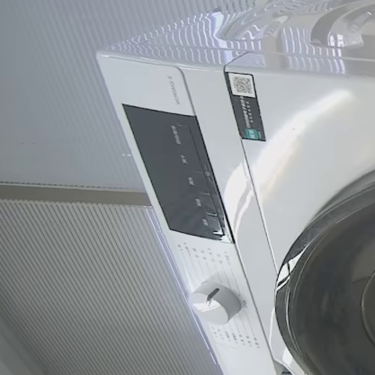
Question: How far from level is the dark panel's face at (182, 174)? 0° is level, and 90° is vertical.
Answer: 80°

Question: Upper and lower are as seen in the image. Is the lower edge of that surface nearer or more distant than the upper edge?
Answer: more distant

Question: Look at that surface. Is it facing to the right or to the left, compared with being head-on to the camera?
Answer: to the left

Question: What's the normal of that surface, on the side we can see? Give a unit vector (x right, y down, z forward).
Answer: [-0.62, 0.49, -0.61]

